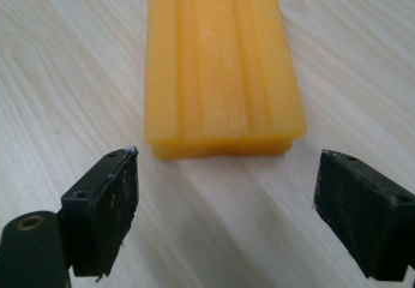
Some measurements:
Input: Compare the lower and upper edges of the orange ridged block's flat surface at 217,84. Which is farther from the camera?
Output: upper
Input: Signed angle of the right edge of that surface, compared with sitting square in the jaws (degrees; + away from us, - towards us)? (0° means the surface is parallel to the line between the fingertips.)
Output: 0
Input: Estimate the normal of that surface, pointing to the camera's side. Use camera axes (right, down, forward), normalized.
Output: [0.04, -0.31, -0.95]
